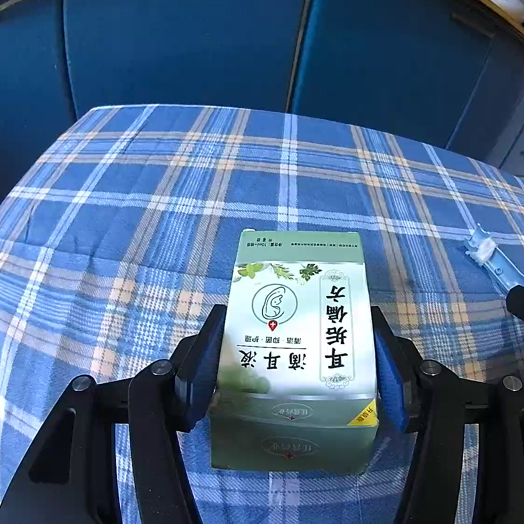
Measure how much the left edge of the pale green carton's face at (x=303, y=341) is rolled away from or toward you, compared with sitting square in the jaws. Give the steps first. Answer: Normal (right, down, forward): x=-0.10, y=-0.57, z=-0.81
Line between the fingertips: x=0.99, y=0.01, z=-0.12
Result: 1° away from me
